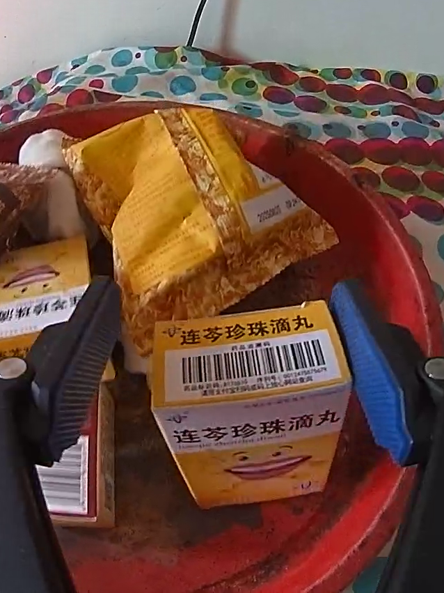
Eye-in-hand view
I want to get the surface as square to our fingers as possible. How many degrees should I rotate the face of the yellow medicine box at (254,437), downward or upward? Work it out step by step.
Normal (right, down, forward): [0.06, 0.71, -0.70]
Fingers: [0.00, -0.54, 0.84]
Result: Turn it upward by 13°.
